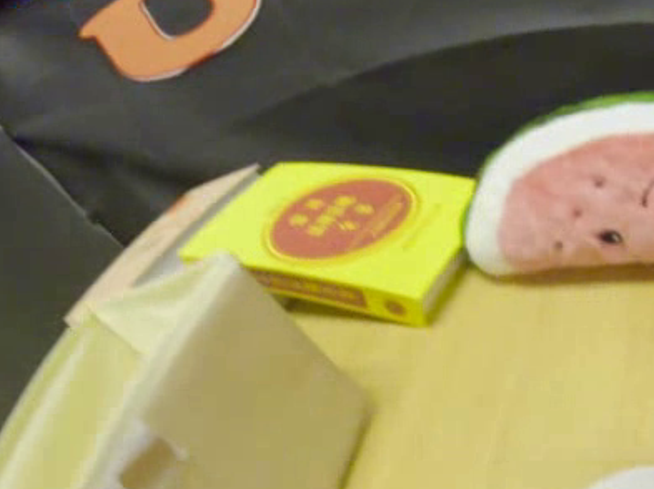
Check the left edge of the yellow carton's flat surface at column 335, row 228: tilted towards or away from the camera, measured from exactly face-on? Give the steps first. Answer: Normal (right, down, forward): x=-0.28, y=-0.72, z=-0.64
Result: away
